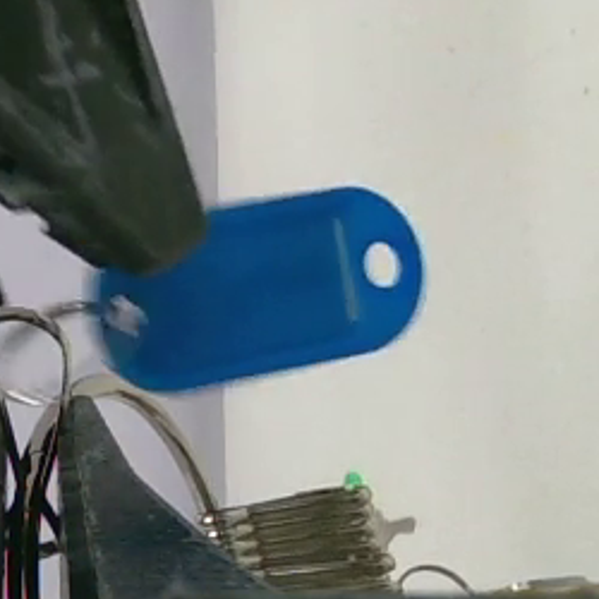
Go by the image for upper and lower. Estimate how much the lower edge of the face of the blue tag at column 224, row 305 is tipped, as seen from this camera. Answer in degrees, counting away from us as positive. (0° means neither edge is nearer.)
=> -4
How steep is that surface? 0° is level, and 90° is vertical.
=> 83°.
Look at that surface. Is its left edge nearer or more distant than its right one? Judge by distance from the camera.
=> Nearer.
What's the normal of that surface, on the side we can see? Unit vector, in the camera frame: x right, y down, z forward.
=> x=0.54, y=-0.07, z=-0.84
